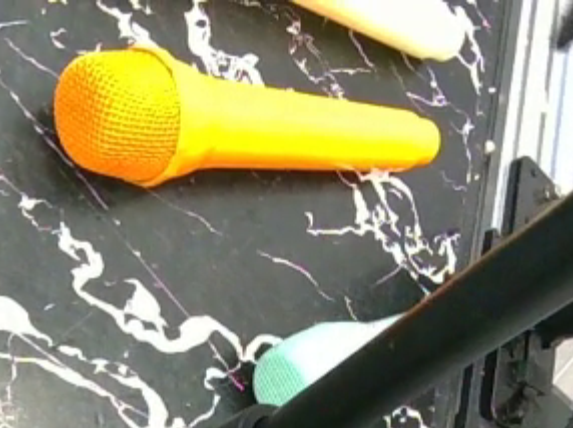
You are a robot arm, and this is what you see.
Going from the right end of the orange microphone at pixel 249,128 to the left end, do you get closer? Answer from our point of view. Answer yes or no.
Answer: Yes.
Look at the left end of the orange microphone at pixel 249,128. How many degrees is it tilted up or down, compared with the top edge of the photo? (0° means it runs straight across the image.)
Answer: Up by 5 degrees.
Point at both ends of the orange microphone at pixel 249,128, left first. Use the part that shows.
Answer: 54,110 and 439,146
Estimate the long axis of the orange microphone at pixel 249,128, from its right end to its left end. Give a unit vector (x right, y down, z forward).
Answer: x=-0.61, y=0.02, z=-0.79
